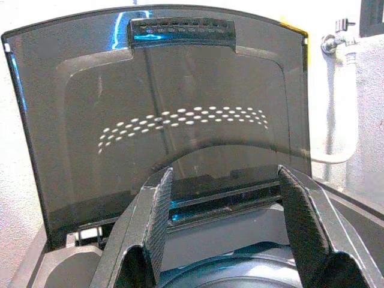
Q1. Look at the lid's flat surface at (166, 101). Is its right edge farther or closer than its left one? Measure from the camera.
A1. Farther

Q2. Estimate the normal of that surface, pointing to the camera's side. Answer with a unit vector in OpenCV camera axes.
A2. (0.32, 0.22, -0.92)

